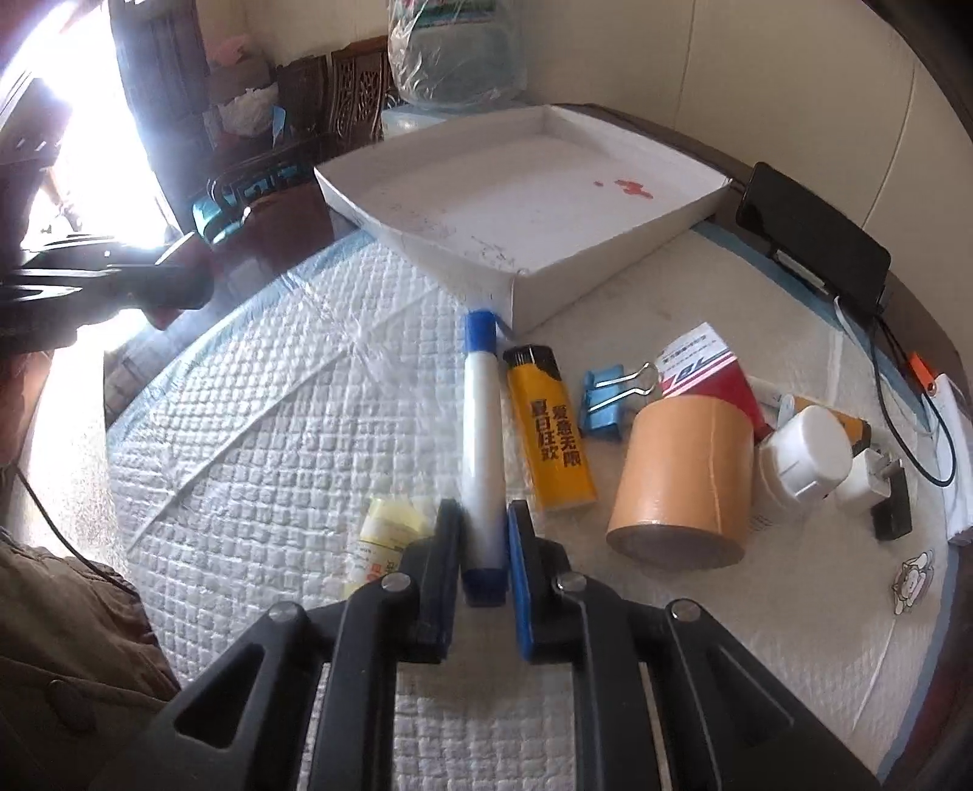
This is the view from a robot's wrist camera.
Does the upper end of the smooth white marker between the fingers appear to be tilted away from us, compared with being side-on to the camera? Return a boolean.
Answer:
True
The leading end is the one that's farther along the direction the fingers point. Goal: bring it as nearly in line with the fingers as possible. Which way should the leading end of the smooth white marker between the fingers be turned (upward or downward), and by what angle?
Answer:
Turn it 38 degrees downward
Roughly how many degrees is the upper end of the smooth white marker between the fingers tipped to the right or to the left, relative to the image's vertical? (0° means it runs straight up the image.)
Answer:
2 degrees to the left
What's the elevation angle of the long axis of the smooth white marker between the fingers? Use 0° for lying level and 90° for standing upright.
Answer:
5 degrees
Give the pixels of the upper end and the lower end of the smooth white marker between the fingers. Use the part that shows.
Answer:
(477,310) and (490,607)
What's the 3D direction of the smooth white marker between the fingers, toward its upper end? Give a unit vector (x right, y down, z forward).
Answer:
x=-0.04, y=-0.77, z=0.63
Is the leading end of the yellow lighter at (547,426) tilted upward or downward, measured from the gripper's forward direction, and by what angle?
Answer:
44 degrees upward
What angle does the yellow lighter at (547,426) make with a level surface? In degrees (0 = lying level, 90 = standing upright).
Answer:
0 degrees
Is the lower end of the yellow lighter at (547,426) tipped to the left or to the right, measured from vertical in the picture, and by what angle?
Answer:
15 degrees to the right
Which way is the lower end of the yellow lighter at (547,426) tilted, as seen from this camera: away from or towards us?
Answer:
Towards us
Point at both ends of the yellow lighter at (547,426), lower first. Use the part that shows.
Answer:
(567,509) and (524,344)
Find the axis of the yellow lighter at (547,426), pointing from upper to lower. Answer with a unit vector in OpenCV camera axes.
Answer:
x=0.15, y=0.82, z=-0.55
